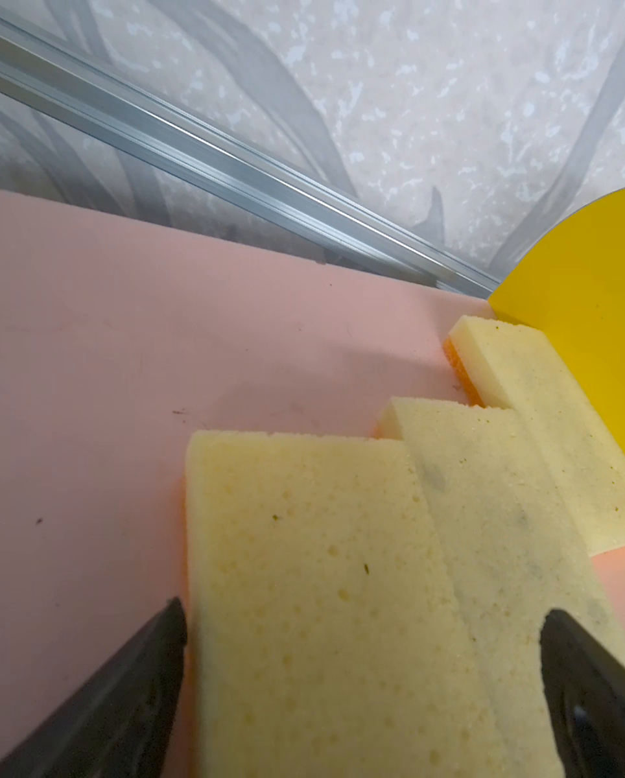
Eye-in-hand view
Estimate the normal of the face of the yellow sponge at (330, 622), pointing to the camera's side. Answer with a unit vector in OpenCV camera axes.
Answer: (0.35, -0.61, -0.71)
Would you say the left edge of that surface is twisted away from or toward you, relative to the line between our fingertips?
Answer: Toward
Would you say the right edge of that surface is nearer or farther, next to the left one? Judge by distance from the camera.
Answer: Farther
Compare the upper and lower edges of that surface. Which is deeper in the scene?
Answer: Upper
